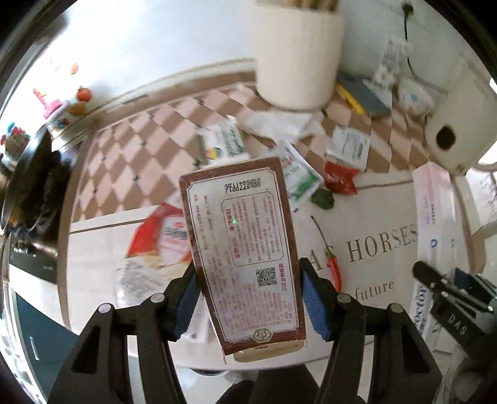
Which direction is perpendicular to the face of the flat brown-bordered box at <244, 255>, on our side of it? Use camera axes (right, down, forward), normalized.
[0.02, -0.05, -1.00]
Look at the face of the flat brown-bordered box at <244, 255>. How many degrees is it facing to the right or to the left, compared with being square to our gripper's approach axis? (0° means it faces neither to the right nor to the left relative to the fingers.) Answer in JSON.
{"direction": "none", "degrees": 0}
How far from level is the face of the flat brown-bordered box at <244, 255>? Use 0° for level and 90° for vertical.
20°
